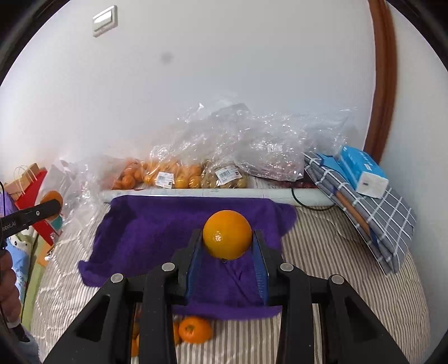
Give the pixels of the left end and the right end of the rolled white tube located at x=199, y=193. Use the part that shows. x=100, y=192 and x=300, y=193
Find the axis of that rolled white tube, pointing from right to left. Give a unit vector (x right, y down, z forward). (-0.99, 0.00, 0.10)
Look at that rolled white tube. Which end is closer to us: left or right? The right end.
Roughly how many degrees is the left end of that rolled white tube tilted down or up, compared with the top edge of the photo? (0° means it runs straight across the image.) 0°.
